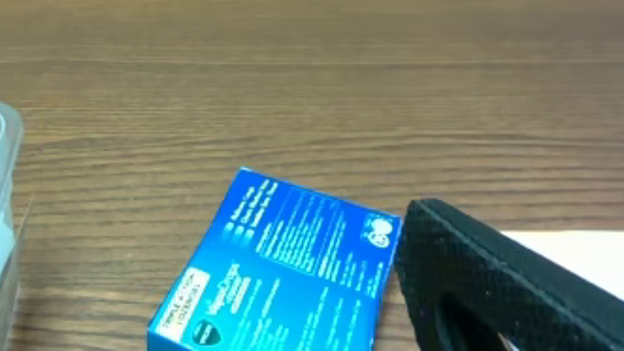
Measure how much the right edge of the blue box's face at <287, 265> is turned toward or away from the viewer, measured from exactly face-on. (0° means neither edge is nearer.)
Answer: away by 9°
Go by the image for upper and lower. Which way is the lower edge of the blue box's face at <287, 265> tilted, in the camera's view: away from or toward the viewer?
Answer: toward
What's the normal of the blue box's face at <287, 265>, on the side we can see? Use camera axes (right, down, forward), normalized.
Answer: x=0.12, y=-0.77, z=-0.63
